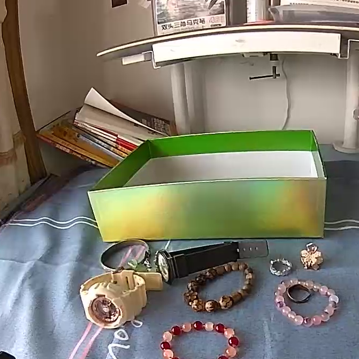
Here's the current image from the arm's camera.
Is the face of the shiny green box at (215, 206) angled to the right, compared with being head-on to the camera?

nope

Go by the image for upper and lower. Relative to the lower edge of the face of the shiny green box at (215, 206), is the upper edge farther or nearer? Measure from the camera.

nearer

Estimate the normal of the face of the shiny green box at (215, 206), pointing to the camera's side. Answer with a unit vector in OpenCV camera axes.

x=-0.27, y=0.40, z=-0.88

